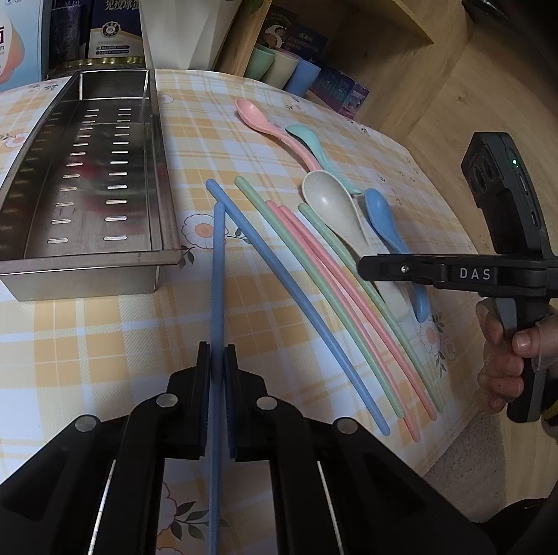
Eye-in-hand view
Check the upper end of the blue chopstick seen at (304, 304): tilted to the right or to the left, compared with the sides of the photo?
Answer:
left
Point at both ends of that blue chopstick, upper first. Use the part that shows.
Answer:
(207, 180) and (388, 435)
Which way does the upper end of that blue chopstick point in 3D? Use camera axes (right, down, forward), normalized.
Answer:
x=-0.59, y=-0.79, z=0.17
